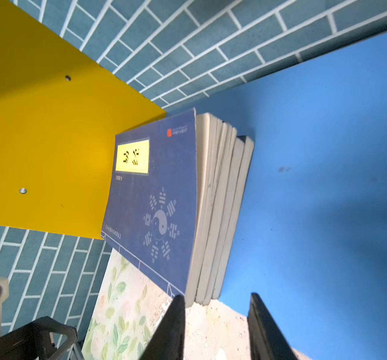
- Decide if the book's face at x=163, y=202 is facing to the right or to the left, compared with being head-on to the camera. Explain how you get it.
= Normal (right, down, forward): (-0.77, -0.11, -0.63)
Result: to the left
